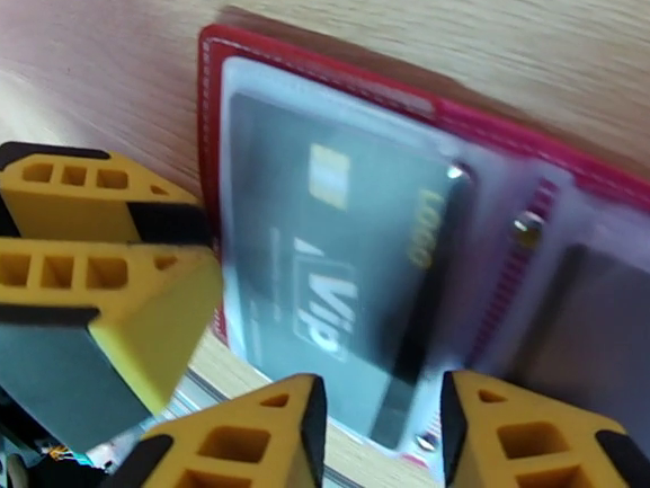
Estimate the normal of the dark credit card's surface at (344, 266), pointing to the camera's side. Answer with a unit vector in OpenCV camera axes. (-0.59, 0.44, -0.68)
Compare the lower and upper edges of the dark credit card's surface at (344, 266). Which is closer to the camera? The upper edge.
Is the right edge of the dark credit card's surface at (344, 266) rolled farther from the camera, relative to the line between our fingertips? No.
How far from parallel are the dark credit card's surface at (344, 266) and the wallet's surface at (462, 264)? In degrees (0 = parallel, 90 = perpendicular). 1 deg.
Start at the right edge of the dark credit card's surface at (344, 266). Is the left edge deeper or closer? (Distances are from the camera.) Deeper.
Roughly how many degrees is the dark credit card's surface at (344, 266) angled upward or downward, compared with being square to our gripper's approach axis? Upward by 7 deg.
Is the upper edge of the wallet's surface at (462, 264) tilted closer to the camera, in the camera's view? Yes.
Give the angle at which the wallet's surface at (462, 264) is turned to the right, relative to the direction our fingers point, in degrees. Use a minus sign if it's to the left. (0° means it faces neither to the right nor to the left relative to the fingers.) -29
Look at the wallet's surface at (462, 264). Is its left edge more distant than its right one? Yes.
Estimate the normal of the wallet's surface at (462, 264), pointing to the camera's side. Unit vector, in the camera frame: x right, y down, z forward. (-0.57, 0.44, -0.69)
